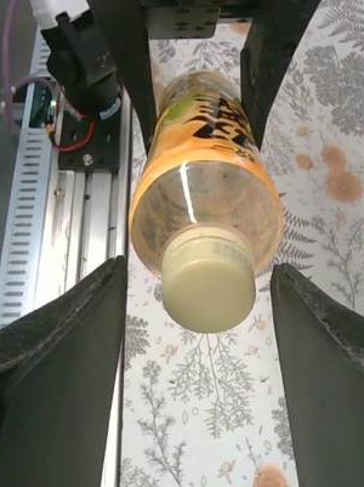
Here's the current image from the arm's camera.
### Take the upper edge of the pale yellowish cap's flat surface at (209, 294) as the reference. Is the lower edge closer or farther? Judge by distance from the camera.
Farther

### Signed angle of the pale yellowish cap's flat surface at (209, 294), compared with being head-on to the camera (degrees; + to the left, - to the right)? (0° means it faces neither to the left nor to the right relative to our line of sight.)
-5

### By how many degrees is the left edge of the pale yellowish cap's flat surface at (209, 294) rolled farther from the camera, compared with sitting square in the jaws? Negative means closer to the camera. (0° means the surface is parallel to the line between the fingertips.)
-3

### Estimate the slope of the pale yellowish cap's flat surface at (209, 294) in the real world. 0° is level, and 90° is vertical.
51°

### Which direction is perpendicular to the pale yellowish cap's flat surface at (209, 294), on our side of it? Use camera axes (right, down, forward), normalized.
x=0.02, y=0.49, z=-0.87

